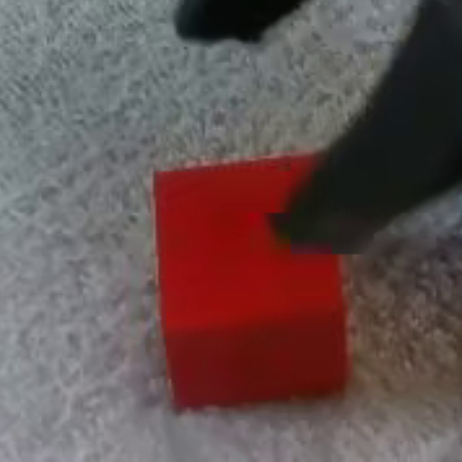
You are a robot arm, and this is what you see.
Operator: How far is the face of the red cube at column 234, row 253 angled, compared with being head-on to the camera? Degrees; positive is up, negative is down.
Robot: 27
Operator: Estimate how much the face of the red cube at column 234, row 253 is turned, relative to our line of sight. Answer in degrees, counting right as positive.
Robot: -6
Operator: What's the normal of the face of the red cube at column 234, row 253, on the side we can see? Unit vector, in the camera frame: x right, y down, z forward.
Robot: x=-0.10, y=-0.46, z=-0.88
